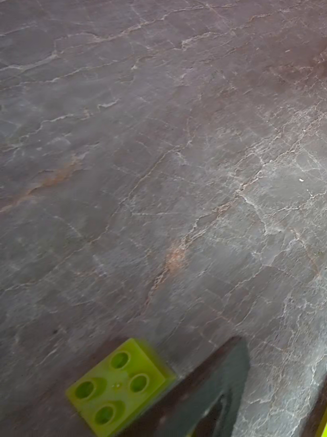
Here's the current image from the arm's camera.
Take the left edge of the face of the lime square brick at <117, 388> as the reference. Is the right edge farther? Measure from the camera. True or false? false
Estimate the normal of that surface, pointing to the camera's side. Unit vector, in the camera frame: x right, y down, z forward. x=-0.28, y=-0.37, z=-0.88
